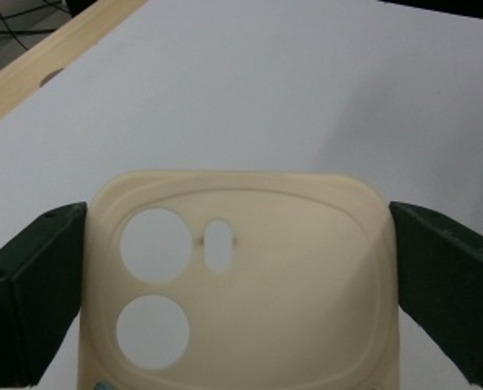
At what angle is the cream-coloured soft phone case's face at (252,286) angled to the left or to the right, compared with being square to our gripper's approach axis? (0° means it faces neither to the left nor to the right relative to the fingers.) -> 0 deg
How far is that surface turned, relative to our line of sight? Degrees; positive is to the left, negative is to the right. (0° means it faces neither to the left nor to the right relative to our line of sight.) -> -7
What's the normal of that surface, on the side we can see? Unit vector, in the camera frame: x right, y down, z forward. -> (0.09, -0.16, -0.98)
